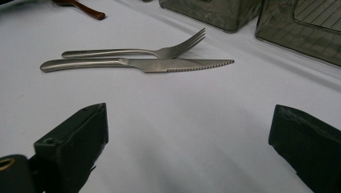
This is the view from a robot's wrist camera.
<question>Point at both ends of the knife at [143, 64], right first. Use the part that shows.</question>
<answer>[233, 66] and [39, 62]</answer>
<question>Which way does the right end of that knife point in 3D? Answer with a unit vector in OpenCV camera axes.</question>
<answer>[0.98, 0.05, -0.18]</answer>
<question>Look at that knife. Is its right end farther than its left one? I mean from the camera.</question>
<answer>No</answer>
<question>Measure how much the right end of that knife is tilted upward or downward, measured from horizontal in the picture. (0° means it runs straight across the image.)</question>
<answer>1° down</answer>
